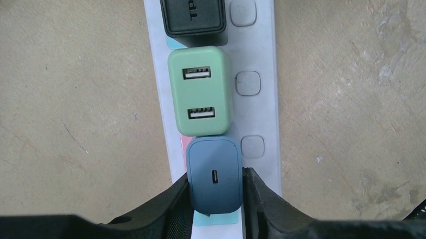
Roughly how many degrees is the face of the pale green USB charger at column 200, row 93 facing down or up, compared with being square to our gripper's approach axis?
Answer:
up by 34 degrees
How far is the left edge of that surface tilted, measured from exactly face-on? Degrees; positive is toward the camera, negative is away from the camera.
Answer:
-8
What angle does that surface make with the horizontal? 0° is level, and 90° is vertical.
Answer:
2 degrees
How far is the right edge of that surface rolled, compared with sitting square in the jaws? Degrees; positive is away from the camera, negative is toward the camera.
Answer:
0
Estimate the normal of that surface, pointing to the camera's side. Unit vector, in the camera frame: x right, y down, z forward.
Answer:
[-0.08, 0.19, -0.98]
